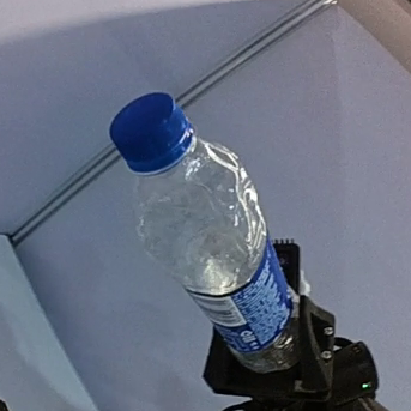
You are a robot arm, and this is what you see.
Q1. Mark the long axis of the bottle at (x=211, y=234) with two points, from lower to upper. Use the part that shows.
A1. (x=278, y=372) and (x=142, y=96)

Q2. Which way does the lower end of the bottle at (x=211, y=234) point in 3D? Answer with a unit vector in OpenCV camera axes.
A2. [0.35, 0.73, 0.58]

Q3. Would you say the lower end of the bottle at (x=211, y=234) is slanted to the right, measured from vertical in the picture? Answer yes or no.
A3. Yes.

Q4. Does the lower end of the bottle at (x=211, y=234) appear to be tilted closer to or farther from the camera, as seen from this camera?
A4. Farther.

